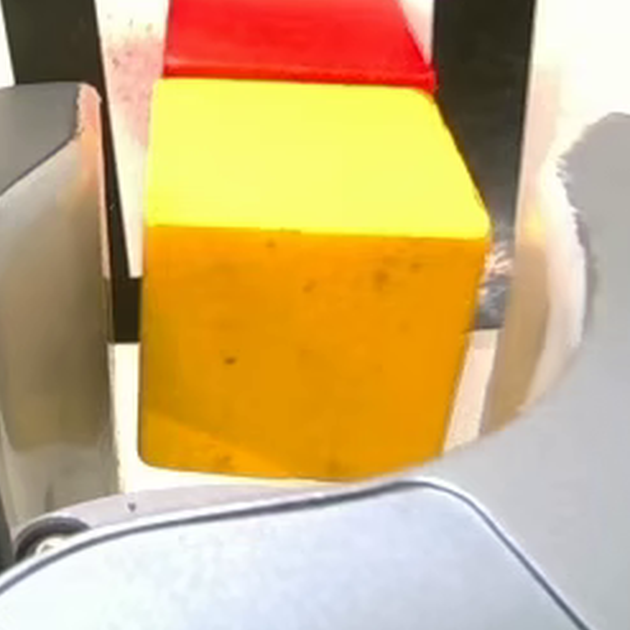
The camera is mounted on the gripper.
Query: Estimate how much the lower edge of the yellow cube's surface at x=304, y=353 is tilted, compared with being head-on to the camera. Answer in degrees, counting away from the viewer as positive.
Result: 31
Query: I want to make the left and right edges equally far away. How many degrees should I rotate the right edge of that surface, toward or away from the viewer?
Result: Turn it 5° toward the viewer.
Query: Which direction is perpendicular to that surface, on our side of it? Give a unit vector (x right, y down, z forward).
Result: x=0.08, y=0.48, z=-0.87
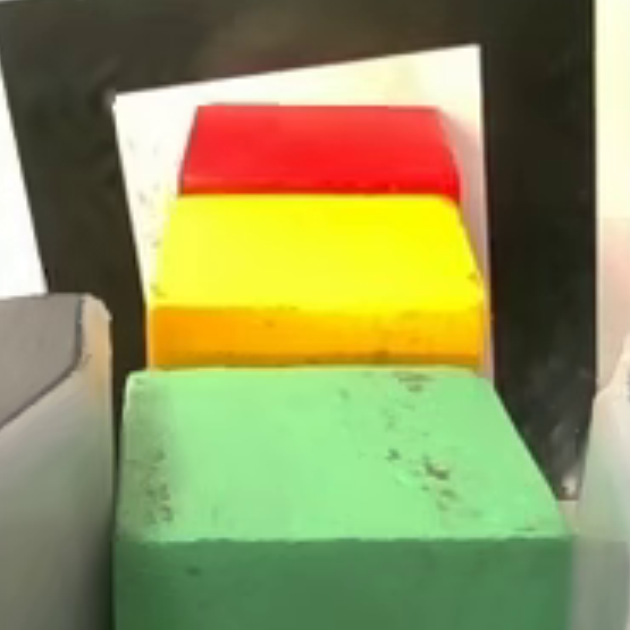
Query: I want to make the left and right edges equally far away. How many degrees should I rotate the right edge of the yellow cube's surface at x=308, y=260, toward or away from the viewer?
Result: Turn it 1° toward the viewer.
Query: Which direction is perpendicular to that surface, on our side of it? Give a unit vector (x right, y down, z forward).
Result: x=0.01, y=-0.92, z=-0.39
